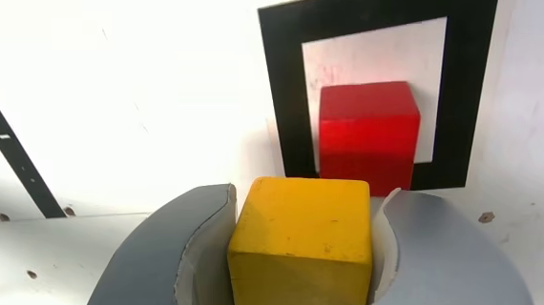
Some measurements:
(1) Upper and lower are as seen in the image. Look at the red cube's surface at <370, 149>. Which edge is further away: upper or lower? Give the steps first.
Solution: Normal (right, down, forward): x=-0.14, y=0.46, z=-0.88
Result: The lower edge.
